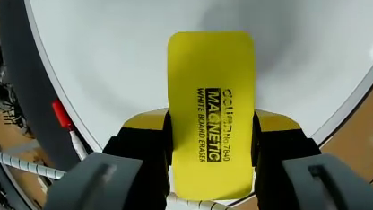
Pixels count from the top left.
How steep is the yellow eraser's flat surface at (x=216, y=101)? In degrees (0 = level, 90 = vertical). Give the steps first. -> Normal (right, down, forward): x=-0.12, y=0.17, z=-0.98
Up: x=-0.22, y=0.29, z=-0.93
Result: 9 deg
